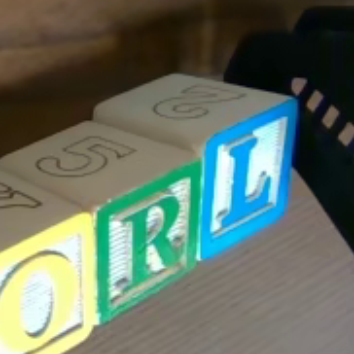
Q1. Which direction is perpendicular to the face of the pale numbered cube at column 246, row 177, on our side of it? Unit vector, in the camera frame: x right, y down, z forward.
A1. [0.77, 0.31, -0.55]

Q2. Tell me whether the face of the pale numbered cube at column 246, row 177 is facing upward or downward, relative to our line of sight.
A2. Down.

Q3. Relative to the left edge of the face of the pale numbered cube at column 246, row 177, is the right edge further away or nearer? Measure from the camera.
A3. Further away.

